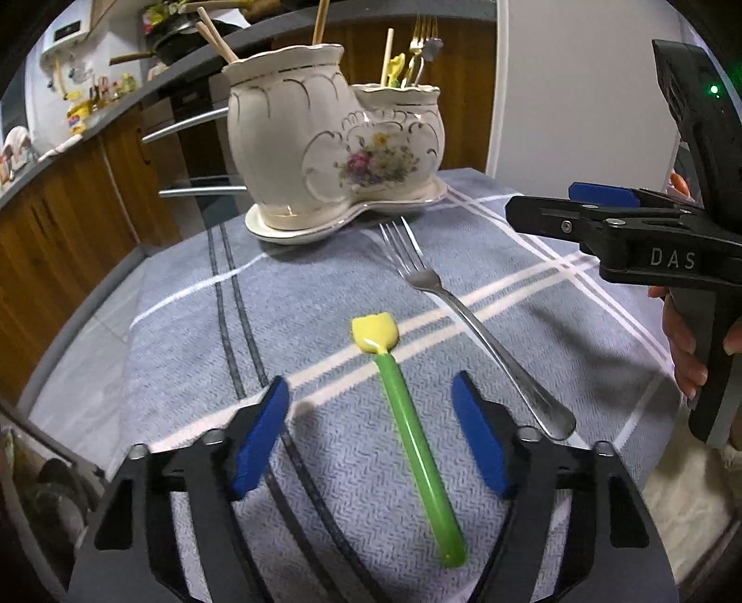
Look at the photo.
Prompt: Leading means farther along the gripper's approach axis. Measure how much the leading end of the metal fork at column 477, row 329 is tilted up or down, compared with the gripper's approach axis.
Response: 29 degrees up

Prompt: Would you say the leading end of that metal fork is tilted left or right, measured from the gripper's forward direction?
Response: Left

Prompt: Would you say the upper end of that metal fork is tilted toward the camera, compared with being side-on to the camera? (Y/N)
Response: N

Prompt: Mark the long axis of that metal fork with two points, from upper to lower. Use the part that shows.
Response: column 376, row 228 and column 568, row 436

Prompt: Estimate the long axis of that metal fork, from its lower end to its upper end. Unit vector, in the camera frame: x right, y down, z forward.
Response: x=-0.45, y=-0.62, z=0.65

